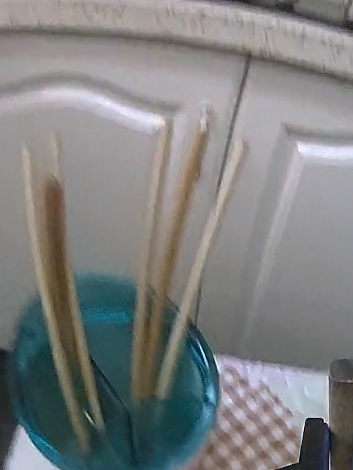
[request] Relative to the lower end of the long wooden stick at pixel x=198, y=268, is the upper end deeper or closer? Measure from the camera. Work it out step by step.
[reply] Ends: upper x=244, y=141; lower x=161, y=399
Axis, lower to upper (right, down, forward): (0.28, -0.92, -0.28)
Result: Closer.
